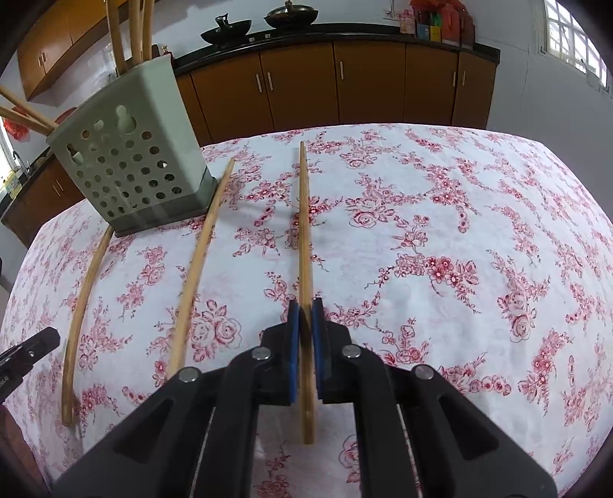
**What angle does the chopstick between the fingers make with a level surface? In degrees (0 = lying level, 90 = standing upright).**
0 deg.

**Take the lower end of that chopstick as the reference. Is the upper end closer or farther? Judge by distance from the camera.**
Farther.

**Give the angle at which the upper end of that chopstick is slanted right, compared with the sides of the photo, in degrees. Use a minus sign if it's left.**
-1

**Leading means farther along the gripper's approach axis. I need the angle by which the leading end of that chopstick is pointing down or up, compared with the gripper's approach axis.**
37 deg up.

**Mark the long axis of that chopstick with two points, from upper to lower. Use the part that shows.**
column 303, row 141 and column 307, row 444

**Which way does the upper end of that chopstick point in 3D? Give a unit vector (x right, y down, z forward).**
[-0.02, -0.78, 0.62]

